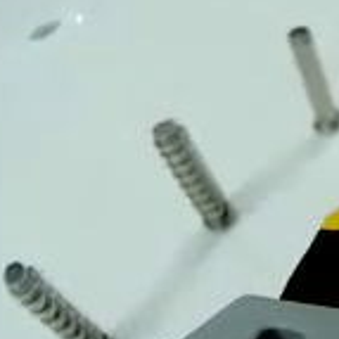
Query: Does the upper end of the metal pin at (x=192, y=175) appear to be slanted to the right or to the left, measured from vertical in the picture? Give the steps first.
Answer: Ends: upper (x=162, y=121); lower (x=225, y=226)
Result: Left.
